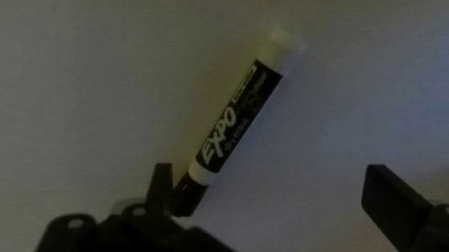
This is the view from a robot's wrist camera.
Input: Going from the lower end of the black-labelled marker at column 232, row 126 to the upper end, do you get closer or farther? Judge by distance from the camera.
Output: closer
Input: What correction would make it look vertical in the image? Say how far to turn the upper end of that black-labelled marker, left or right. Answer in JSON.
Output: {"turn": "left", "degrees": 34}
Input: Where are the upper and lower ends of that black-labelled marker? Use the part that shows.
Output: column 292, row 36 and column 173, row 213
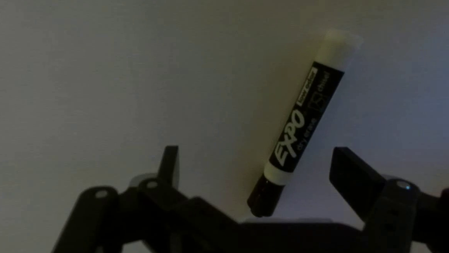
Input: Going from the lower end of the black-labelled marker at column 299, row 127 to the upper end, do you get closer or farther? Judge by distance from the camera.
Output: closer
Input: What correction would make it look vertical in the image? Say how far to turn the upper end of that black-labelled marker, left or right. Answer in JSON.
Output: {"turn": "left", "degrees": 26}
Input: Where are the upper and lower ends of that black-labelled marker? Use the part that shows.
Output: column 345, row 31 and column 256, row 216
